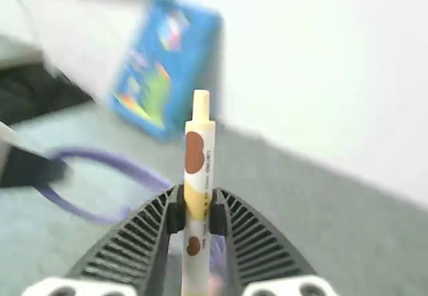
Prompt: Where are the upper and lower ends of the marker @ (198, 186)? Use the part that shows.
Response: (201, 89) and (196, 295)

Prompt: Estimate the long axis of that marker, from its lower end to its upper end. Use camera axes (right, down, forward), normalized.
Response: x=0.03, y=-0.96, z=-0.27

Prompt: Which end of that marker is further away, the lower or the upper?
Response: lower

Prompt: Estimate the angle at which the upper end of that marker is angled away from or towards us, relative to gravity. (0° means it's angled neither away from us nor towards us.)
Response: 16° away

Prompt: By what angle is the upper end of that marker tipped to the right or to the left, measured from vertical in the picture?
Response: 1° right

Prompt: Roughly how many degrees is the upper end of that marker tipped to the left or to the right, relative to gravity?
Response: 1° right

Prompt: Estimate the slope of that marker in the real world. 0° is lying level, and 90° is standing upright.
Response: 74°

